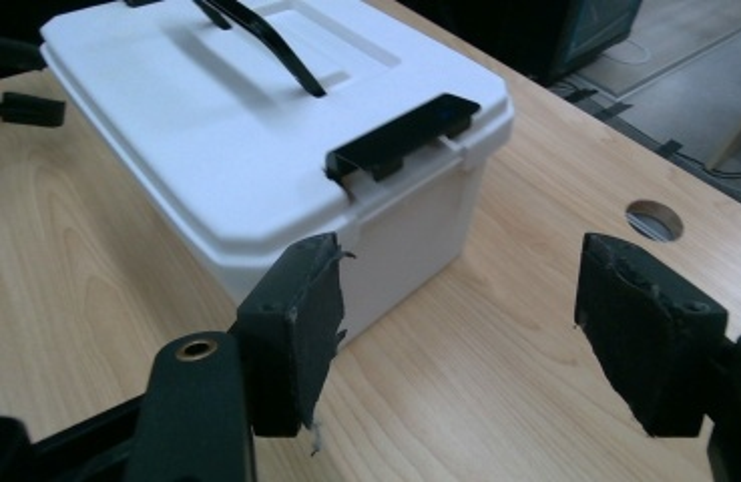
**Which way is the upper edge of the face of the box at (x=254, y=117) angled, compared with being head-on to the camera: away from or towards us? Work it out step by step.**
Normal (right, down, forward): [-0.04, -0.63, -0.78]
Result: Away

